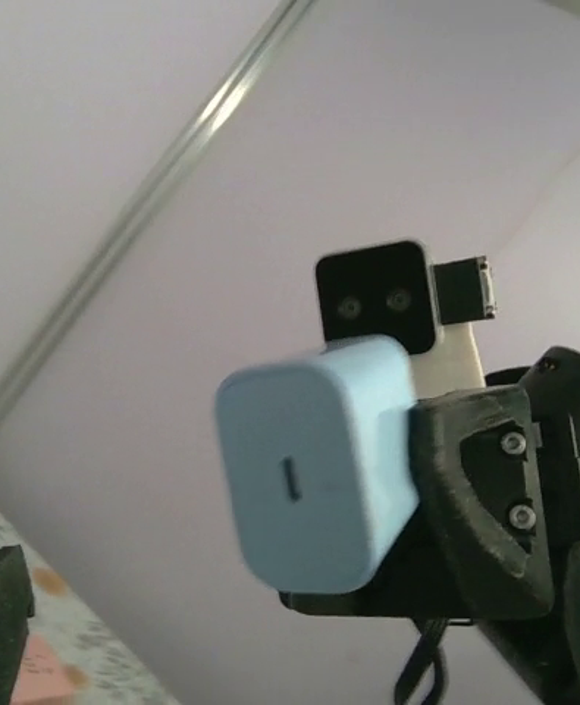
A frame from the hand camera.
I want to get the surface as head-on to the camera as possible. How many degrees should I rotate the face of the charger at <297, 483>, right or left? Turn it right by 20°.
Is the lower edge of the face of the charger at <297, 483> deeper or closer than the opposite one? Deeper.
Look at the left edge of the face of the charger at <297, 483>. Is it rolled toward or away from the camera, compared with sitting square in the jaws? Away.
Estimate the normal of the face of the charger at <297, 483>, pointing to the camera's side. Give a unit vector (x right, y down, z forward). [-0.33, 0.15, -0.93]
